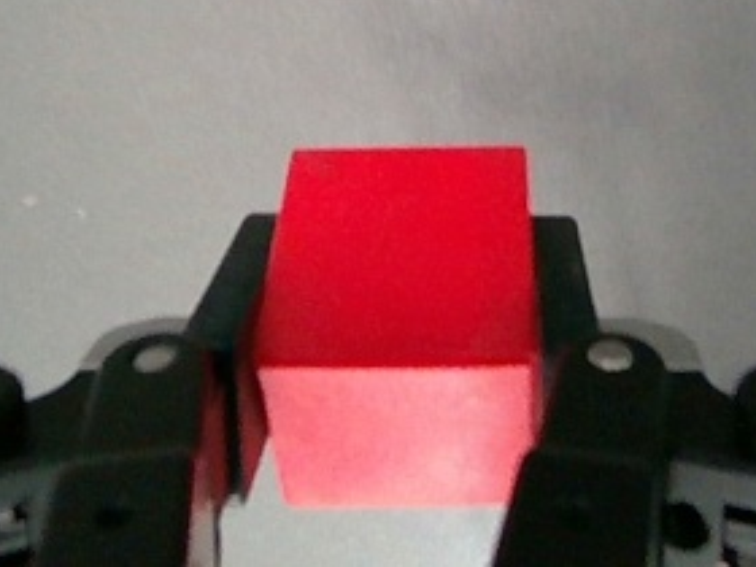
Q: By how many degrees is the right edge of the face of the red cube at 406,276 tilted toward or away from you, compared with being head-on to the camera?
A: toward me by 5°
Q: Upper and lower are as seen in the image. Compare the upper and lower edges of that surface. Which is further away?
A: the upper edge
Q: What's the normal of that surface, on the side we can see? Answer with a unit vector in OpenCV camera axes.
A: [-0.08, -0.62, -0.78]
